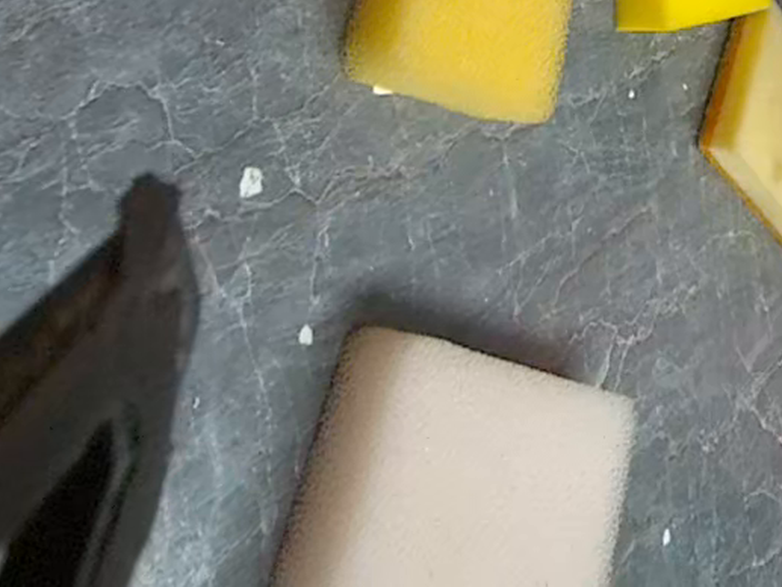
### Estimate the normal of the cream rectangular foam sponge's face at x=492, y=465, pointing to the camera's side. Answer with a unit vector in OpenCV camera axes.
x=0.64, y=0.13, z=-0.76

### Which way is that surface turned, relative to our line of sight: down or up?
down

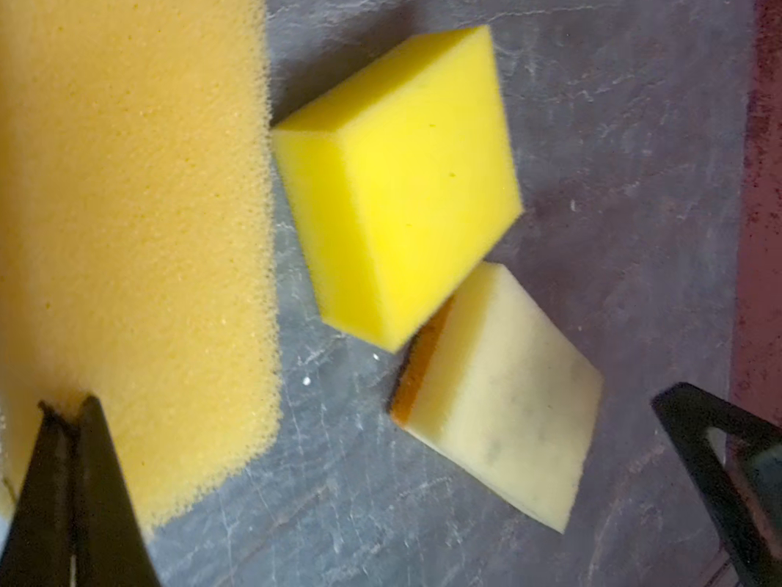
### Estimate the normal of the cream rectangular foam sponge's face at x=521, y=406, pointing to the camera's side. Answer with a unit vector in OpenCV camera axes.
x=0.83, y=0.23, z=-0.51

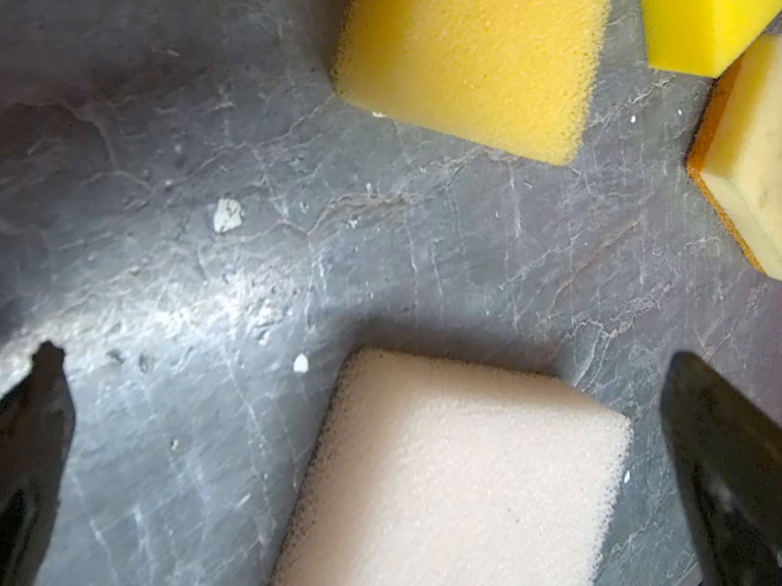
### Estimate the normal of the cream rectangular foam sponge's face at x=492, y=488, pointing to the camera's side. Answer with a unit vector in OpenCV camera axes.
x=0.61, y=0.34, z=-0.71

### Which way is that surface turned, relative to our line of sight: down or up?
down

